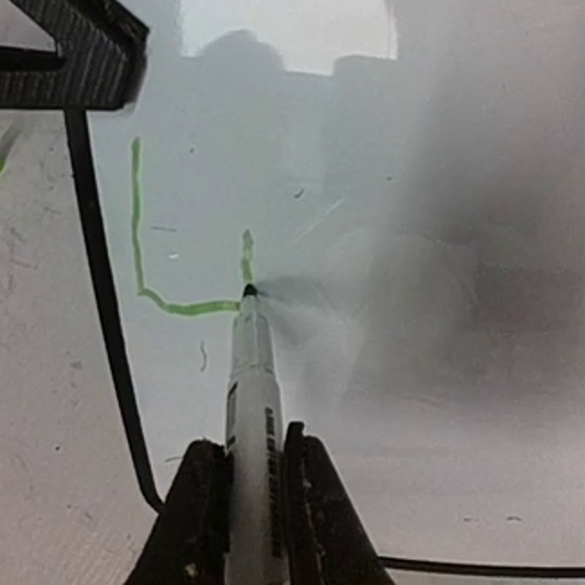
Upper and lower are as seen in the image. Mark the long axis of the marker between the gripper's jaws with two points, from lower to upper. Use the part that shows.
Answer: (255, 584) and (252, 295)
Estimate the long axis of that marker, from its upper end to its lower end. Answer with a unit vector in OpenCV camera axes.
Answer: [0.07, 0.41, -0.91]
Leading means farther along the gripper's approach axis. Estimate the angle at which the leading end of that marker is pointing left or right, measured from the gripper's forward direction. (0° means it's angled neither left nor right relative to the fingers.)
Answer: 0°
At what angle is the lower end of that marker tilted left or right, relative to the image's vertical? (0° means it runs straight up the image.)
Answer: right by 1°
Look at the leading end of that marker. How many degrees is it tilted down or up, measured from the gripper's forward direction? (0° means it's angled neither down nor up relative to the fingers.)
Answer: down by 15°
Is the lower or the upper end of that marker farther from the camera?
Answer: upper
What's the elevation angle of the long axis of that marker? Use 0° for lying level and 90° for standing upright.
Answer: 41°
